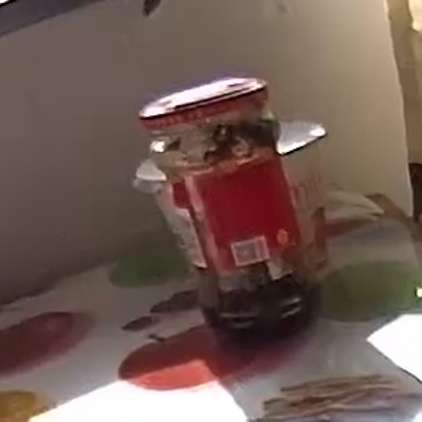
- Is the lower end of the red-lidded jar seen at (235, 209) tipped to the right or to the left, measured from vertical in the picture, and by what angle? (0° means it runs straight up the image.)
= 17 degrees right
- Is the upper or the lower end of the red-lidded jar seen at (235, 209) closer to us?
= Upper
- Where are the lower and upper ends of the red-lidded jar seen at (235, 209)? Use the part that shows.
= (273, 335) and (196, 85)
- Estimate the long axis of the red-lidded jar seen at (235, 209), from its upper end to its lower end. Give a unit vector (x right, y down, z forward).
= [0.28, 0.93, 0.24]
